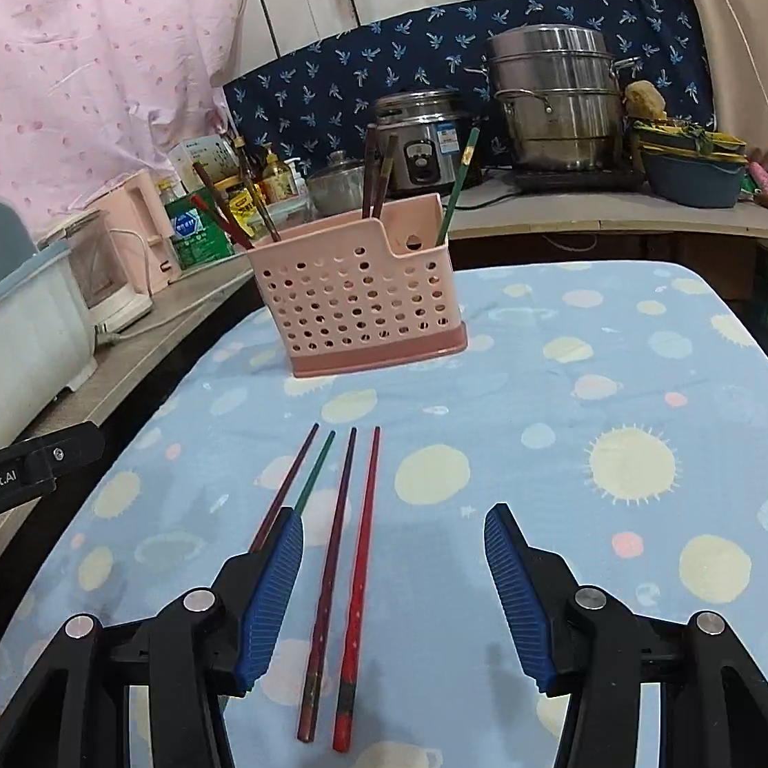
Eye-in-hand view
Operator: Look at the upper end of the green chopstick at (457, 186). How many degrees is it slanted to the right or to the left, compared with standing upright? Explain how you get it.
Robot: Ends: upper (477, 127); lower (438, 246)
Axis, lower to upper (right, down, forward): (0.27, -0.89, -0.36)
Up: (-0.25, -0.80, -0.54)
Result: 29° to the right
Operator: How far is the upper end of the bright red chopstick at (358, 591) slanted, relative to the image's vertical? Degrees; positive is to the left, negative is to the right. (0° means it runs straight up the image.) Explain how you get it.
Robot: Ends: upper (377, 427); lower (340, 752)
Result: -6
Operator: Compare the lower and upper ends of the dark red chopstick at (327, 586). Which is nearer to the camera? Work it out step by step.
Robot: Ends: upper (354, 427); lower (305, 742)
Axis, lower to upper (right, down, forward): (0.07, -0.58, 0.81)
Result: the lower end
